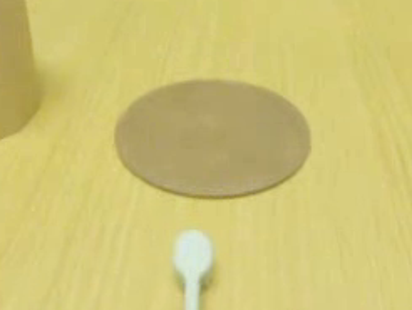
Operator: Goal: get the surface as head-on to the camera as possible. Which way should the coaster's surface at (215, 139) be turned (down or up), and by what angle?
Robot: Turn it down by 50 deg.
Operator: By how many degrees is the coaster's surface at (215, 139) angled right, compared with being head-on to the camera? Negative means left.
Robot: 2
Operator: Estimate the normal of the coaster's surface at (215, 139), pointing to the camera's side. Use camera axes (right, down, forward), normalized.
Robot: x=0.02, y=-0.74, z=-0.67
